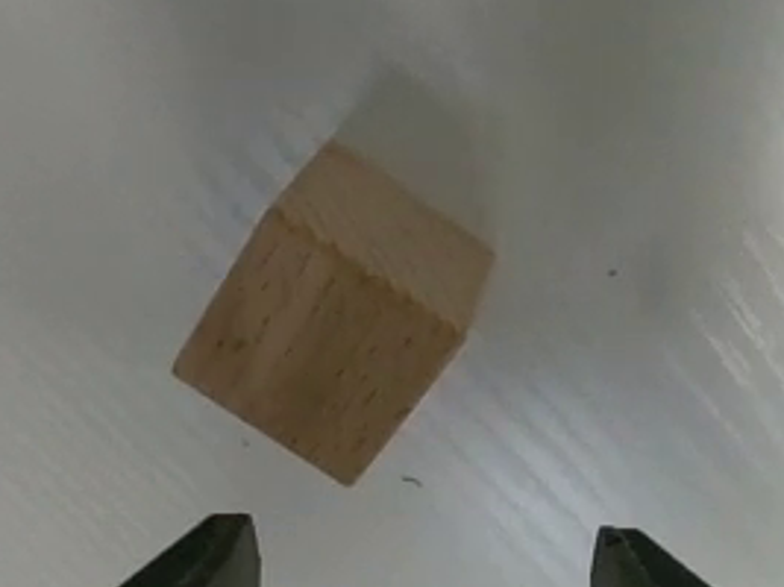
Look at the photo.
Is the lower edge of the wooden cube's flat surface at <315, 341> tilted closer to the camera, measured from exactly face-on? no
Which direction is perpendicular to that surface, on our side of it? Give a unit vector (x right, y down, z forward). [-0.18, 0.38, -0.91]
